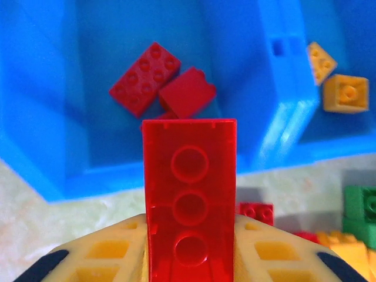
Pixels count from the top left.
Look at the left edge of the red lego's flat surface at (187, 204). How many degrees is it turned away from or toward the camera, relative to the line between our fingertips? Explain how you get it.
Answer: Normal (right, down, forward): [0.01, 0.04, -1.00]
Line between the fingertips: [1.00, 0.01, -0.02]
Result: 1° toward
